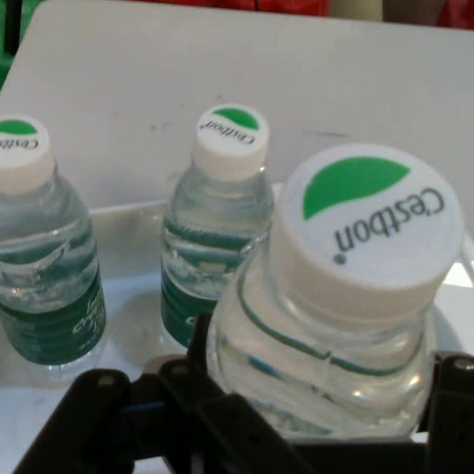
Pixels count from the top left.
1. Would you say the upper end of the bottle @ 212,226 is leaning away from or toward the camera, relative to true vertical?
Away from the camera.
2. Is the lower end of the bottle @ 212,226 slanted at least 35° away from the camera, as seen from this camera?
Yes.
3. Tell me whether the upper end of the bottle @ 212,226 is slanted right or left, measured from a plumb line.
Right.
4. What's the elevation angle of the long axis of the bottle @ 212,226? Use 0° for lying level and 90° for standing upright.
77°.
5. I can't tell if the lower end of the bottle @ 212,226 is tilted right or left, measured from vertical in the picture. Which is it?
Left.
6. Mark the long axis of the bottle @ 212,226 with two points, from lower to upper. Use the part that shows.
173,342 and 252,108
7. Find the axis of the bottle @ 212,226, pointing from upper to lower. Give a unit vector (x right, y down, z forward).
(-0.26, 0.69, 0.68)
